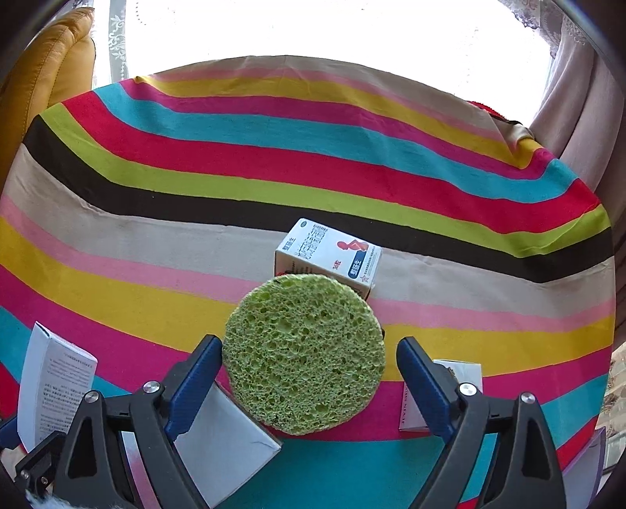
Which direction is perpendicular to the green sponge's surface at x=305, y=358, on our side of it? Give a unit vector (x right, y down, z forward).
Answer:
(0.05, -0.43, -0.90)
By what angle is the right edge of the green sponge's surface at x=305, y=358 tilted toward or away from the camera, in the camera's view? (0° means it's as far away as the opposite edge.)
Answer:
1 deg away
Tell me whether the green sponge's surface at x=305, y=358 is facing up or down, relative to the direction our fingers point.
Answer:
up
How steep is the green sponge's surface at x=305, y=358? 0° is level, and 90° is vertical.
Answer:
17 deg
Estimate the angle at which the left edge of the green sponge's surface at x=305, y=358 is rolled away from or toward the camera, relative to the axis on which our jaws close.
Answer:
2 deg toward
